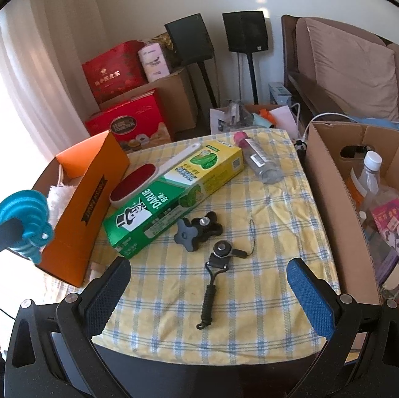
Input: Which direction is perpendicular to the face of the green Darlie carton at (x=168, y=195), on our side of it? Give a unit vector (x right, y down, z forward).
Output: (-0.26, -0.63, -0.73)
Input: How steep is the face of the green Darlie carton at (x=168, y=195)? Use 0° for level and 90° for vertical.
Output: 1°
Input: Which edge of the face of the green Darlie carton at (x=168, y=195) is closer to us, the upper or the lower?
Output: lower
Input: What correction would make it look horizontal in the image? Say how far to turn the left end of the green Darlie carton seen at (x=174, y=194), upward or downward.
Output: turn it up by 39°
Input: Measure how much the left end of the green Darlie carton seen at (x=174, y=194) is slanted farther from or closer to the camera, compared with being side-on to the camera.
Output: closer by 12°
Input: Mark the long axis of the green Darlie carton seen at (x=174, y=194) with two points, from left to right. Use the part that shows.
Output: (x=112, y=246) and (x=237, y=145)
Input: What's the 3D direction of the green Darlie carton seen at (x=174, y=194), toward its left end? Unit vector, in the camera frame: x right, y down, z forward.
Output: (-0.74, 0.62, -0.26)
